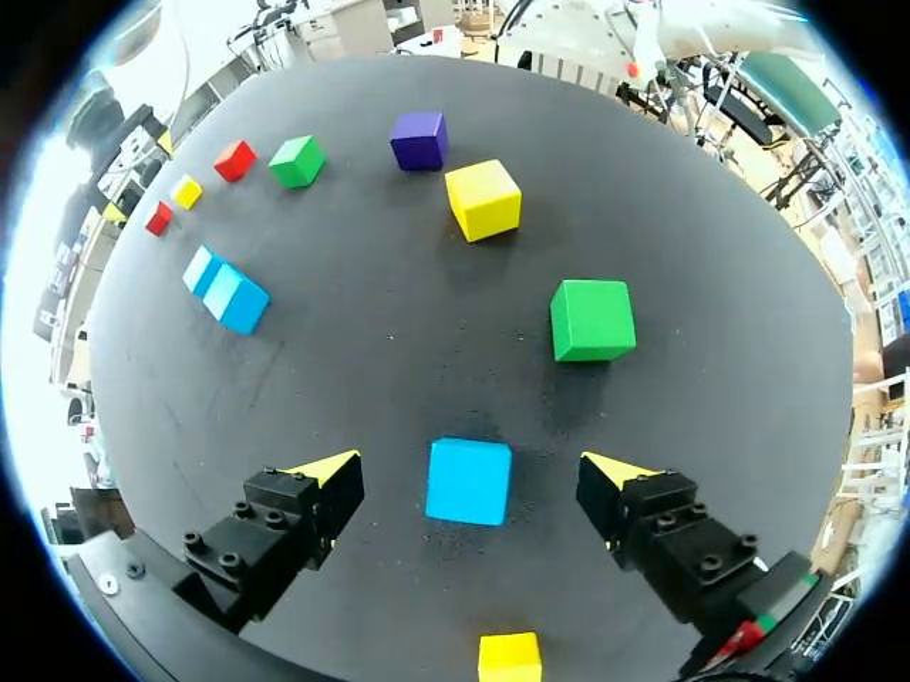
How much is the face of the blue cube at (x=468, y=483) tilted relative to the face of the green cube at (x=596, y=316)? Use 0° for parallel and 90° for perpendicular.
2 degrees.
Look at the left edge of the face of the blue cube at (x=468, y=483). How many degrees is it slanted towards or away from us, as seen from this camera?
4 degrees away.
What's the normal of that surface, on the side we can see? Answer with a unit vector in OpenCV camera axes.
x=-0.11, y=-0.26, z=-0.96
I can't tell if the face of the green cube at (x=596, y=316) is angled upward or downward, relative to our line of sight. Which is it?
Up.
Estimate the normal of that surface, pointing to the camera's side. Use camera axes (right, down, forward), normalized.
x=-0.13, y=-0.23, z=-0.96
